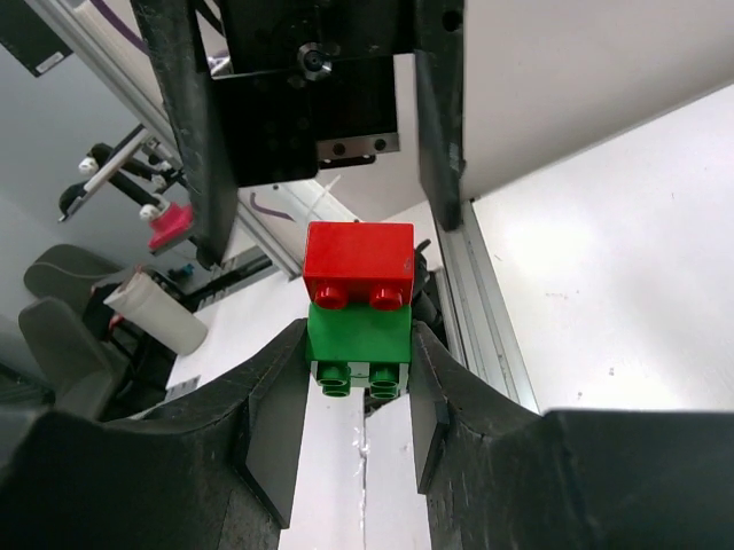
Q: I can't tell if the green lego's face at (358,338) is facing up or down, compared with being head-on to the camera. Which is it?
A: Up.
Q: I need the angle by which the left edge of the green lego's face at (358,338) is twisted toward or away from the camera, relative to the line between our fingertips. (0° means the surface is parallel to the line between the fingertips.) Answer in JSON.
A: {"direction": "away", "degrees": 3}
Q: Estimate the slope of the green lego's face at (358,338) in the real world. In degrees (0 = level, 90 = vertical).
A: 35 degrees.
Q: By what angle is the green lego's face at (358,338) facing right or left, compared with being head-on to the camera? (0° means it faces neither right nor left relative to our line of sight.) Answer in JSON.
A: {"direction": "left", "degrees": 6}
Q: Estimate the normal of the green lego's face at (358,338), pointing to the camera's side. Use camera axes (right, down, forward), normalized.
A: (-0.08, -0.38, -0.92)
